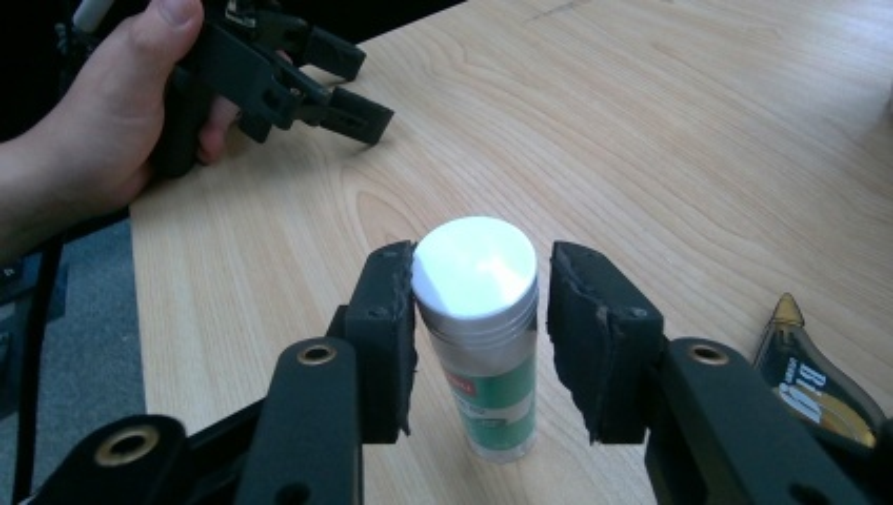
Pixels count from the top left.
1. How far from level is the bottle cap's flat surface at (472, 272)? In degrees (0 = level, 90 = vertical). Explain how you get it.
Normal (right, down, forward): (-0.13, -0.62, -0.78)
Up: (-0.16, -0.63, -0.76)
Result: 2 degrees
